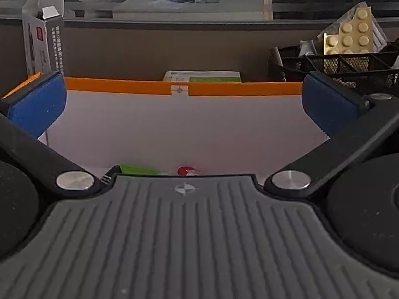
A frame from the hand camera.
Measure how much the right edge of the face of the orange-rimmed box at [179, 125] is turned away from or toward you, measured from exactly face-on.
Toward by 7°.
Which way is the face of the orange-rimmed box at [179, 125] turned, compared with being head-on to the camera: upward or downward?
Down.
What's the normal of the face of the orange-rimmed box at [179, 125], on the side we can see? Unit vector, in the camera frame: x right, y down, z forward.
[-0.06, 0.51, -0.86]
